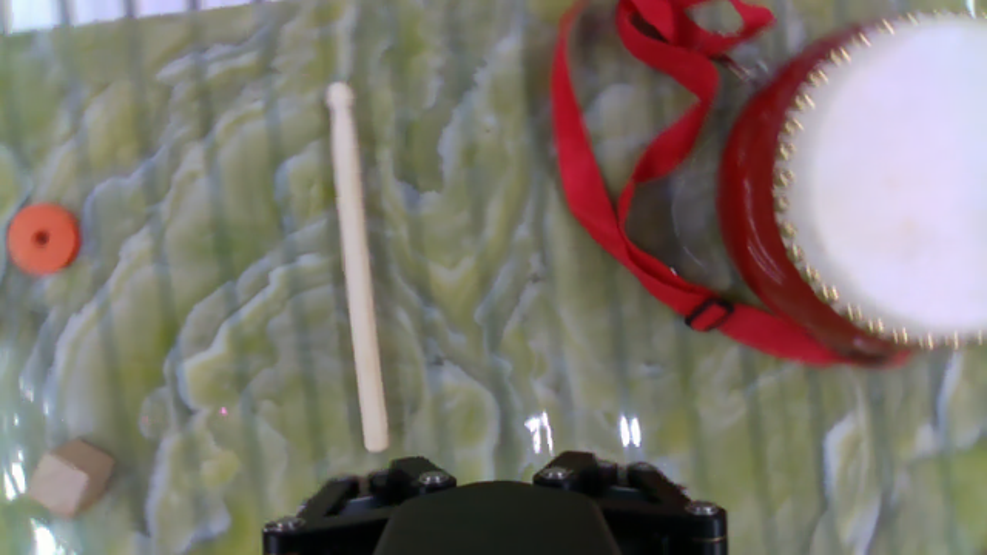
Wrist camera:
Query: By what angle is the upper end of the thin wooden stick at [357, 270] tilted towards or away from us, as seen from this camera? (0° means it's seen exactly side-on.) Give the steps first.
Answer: Ends: upper [337, 83]; lower [377, 451]
Axis, lower to upper (right, down, forward): (-0.10, -0.99, -0.04)
Result: 0 degrees
